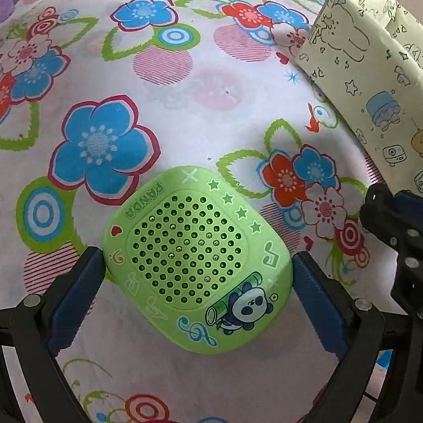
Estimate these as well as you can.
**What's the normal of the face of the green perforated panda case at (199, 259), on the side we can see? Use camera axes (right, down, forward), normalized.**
(0.05, -0.19, -0.98)

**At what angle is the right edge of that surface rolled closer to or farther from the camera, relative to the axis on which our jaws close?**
1 degree closer

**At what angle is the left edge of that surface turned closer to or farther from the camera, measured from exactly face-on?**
1 degree closer

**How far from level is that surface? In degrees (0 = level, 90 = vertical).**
4 degrees

